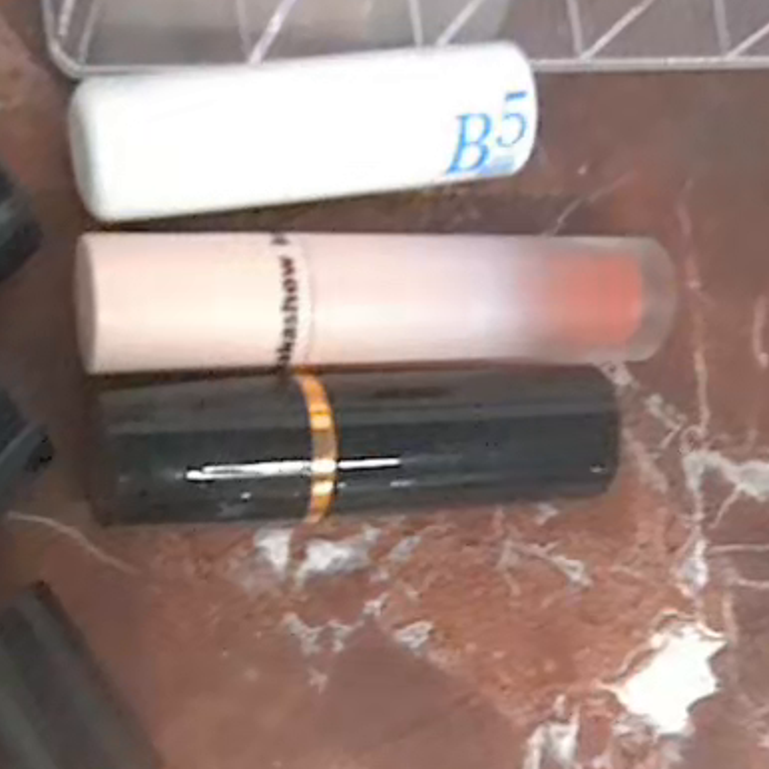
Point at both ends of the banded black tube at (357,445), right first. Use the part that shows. (623,424) and (95,465)
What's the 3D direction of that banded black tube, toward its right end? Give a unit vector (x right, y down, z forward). x=0.94, y=-0.05, z=0.35
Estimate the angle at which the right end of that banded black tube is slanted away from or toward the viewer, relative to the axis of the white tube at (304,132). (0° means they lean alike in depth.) 1° toward the viewer.
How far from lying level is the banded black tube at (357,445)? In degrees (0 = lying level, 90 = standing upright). 1°.
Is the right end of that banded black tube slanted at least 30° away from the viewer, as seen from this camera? No.
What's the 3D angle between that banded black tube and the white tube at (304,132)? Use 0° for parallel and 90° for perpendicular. 6°.
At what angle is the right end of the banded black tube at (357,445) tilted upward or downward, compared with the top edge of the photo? 4° upward.
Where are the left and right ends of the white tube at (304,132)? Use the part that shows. (73,161) and (537,103)
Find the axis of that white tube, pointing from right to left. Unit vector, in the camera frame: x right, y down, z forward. x=-0.92, y=0.16, z=-0.36
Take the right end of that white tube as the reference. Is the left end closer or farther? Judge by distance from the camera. Closer.
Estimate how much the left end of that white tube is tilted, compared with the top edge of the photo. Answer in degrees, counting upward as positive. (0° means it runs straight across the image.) -7
